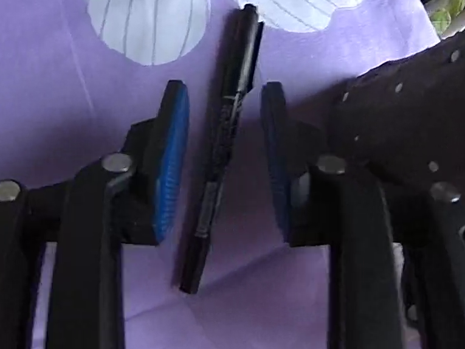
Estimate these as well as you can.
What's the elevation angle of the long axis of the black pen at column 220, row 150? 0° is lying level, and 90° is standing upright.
2 degrees
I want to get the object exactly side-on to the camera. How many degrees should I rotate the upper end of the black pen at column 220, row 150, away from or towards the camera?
turn it towards the camera by 3 degrees
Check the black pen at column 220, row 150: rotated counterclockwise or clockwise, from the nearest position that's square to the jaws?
clockwise
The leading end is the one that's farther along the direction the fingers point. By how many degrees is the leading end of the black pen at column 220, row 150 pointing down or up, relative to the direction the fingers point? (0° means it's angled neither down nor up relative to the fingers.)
up by 48 degrees
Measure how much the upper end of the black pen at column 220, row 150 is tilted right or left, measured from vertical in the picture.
right by 13 degrees
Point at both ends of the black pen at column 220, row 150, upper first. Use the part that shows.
column 253, row 5 and column 185, row 292
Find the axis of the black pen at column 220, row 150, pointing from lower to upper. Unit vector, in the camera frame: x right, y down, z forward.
x=0.22, y=-0.98, z=0.00
